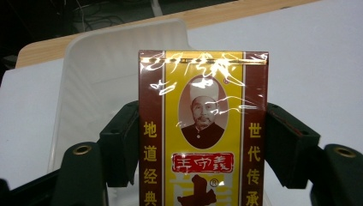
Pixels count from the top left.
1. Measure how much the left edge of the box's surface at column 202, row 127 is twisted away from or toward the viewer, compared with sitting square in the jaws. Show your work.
Normal (right, down, forward): x=0.03, y=-0.02, z=-1.00
Line between the fingertips: x=1.00, y=0.00, z=0.00
Result: 2 degrees toward the viewer
